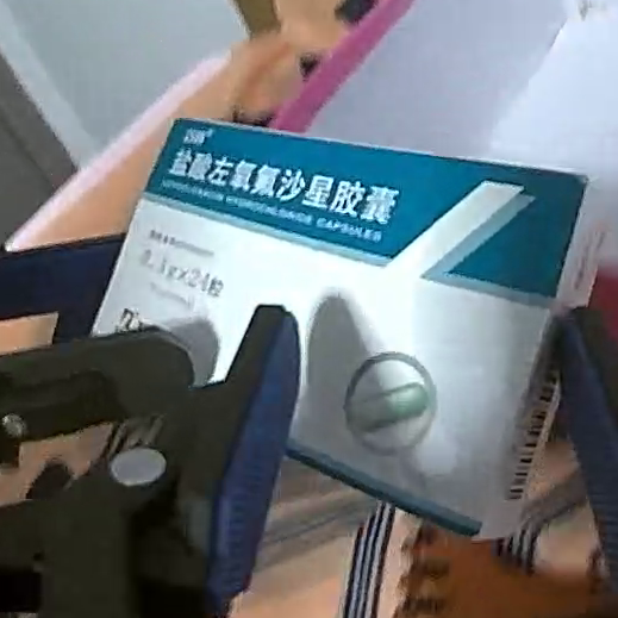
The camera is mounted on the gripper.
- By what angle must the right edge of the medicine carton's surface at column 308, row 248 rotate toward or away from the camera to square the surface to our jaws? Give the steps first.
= Normal (right, down, forward): (-0.63, -0.23, -0.74)
Line between the fingertips: (0.99, 0.02, -0.15)
Result: turn it 31° away from the camera
